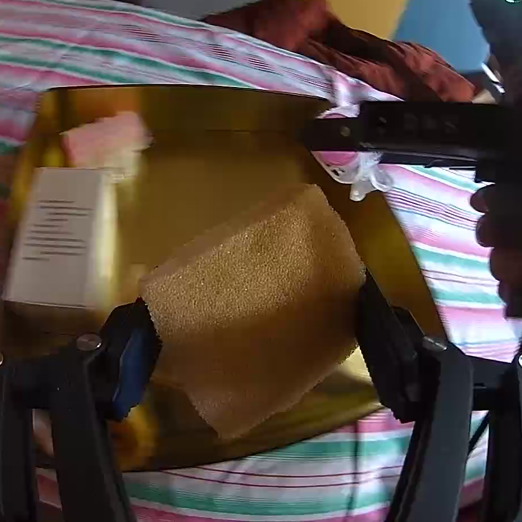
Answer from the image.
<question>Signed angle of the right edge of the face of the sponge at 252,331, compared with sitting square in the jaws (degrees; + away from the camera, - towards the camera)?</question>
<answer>10</answer>
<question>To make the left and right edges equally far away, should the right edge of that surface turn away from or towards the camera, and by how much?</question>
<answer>Turn it towards the camera by 10 degrees.</answer>
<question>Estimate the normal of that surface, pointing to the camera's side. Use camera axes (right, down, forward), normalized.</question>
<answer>x=0.19, y=0.04, z=-0.98</answer>
